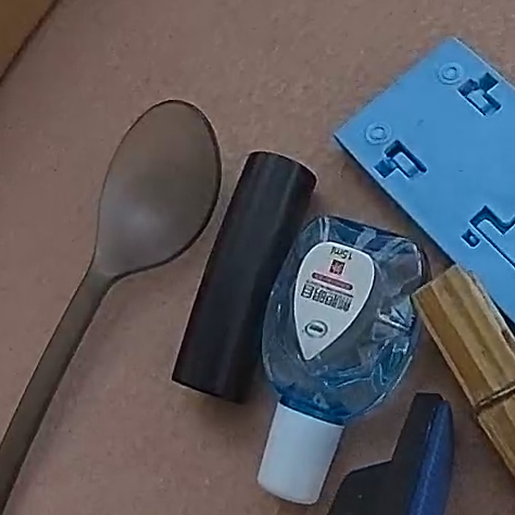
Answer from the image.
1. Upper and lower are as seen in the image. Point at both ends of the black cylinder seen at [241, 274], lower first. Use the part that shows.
[209, 395] and [280, 154]
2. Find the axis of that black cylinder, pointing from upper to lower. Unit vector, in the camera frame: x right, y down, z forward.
[-0.29, 0.94, -0.17]
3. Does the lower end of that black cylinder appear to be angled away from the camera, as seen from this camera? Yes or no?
No
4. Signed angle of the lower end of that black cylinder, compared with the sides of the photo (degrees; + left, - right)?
16
